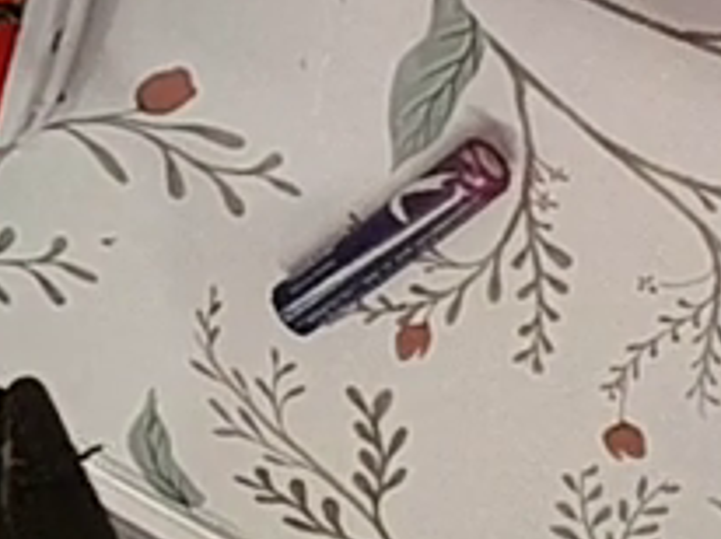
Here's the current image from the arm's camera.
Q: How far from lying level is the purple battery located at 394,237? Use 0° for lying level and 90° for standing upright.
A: 4°
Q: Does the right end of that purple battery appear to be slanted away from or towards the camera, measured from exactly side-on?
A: towards
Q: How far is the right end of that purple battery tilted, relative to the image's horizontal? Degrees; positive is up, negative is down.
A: 38
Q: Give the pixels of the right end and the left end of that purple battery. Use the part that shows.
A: 501,151 and 283,318
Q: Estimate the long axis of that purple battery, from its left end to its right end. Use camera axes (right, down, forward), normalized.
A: (0.75, -0.55, -0.36)
